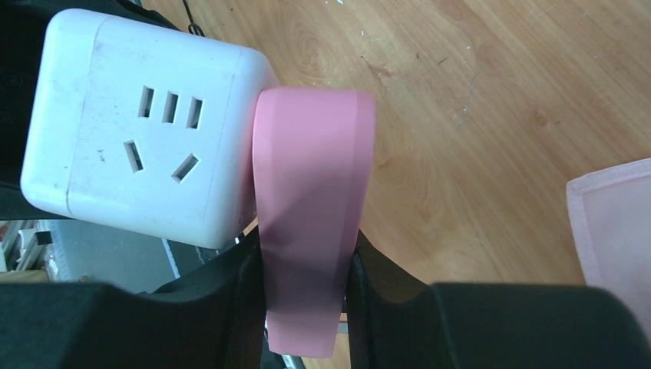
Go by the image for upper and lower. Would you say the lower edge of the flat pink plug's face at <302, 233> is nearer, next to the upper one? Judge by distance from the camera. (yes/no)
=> No.
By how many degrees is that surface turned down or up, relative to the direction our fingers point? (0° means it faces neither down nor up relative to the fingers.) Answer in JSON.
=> {"direction": "up", "degrees": 14}
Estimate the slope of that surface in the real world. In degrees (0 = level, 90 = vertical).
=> 45 degrees.
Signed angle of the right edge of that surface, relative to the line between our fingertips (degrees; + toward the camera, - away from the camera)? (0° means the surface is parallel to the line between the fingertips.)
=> 3
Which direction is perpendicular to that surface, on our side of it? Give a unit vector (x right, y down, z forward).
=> [-0.05, 0.59, -0.81]
